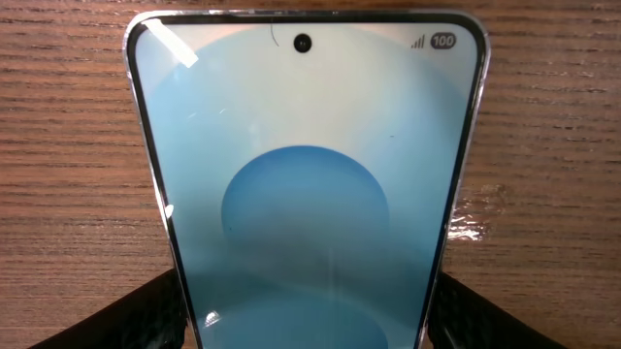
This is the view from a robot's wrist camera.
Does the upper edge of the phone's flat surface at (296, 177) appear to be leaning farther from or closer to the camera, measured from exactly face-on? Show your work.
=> Normal (right, down, forward): x=-0.02, y=0.41, z=-0.91
Result: closer
